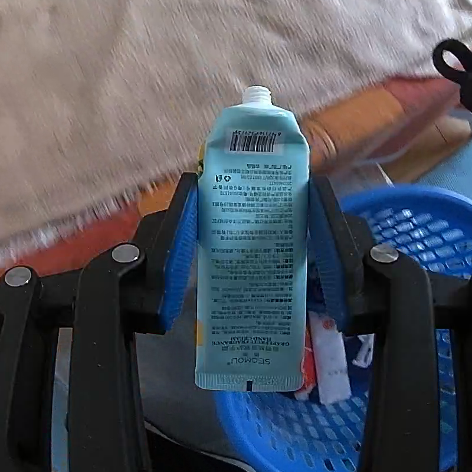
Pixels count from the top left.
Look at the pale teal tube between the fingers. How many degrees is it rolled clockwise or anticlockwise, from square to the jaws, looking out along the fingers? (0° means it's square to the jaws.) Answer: 2° clockwise
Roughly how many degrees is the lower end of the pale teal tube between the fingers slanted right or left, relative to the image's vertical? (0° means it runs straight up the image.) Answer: 2° left
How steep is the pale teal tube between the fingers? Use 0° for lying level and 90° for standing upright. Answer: 5°
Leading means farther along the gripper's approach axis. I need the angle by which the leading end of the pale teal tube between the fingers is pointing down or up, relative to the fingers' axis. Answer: 53° up
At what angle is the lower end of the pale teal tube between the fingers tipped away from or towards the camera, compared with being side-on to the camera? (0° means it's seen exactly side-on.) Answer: 2° away from the camera
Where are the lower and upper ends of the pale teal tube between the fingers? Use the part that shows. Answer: (247, 392) and (258, 85)
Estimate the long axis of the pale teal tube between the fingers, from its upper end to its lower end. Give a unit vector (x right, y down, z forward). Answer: (-0.04, 1.00, 0.02)
